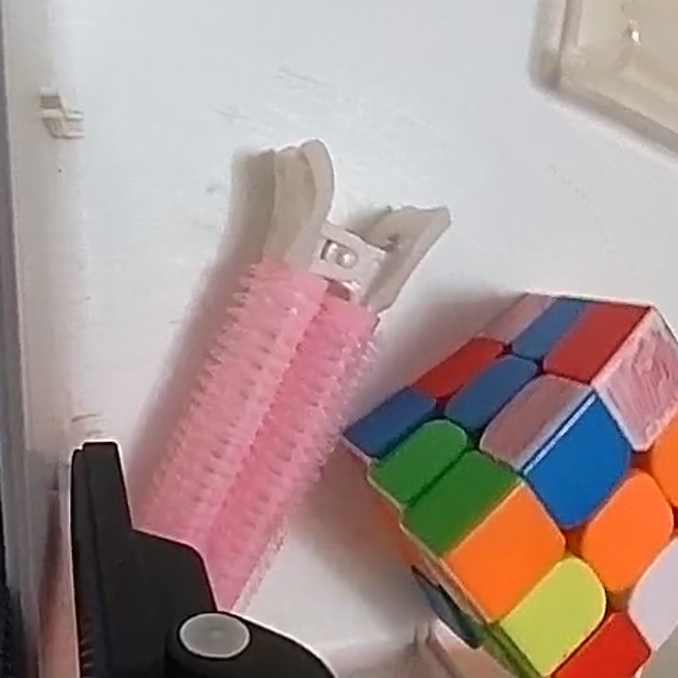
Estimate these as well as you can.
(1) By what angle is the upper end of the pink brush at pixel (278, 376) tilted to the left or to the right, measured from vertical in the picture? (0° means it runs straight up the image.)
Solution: 23 degrees right.
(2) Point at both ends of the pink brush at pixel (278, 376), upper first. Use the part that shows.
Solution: (362, 157) and (182, 590)
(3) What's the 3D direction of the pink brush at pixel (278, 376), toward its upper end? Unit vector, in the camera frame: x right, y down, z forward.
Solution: (0.37, -0.93, 0.04)
